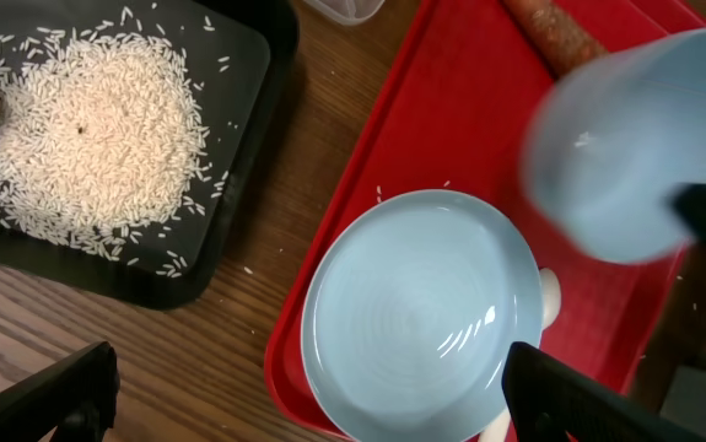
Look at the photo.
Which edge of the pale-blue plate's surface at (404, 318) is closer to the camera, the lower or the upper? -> Upper.
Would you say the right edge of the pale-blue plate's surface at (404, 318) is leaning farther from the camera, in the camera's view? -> Yes.
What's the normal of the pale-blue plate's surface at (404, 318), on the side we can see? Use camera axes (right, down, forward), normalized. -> [0.32, 0.08, -0.94]
